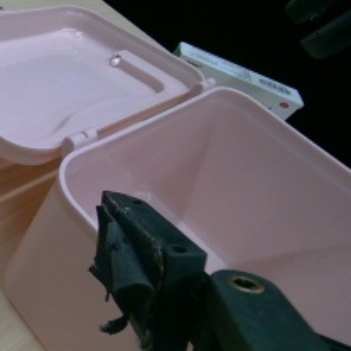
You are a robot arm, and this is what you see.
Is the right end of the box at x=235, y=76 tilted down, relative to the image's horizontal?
Yes
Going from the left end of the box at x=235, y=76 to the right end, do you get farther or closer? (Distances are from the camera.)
Farther
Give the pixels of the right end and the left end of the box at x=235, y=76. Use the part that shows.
x=301, y=107 and x=177, y=48
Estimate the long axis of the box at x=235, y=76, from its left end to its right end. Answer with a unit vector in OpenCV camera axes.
[0.82, 0.45, 0.37]
